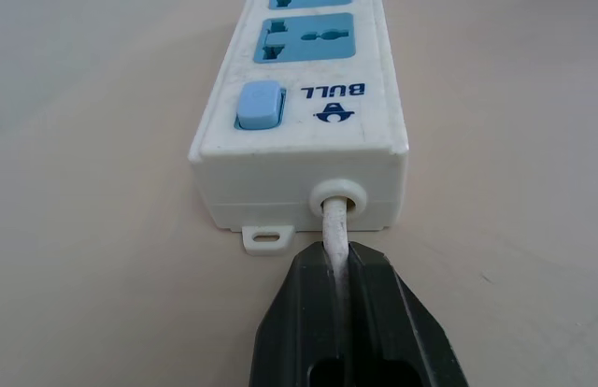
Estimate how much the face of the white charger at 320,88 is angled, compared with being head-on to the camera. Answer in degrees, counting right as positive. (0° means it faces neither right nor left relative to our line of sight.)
-6
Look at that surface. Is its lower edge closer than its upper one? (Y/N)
Y
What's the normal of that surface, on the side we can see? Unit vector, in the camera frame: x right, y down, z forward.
x=-0.10, y=-0.67, z=-0.73
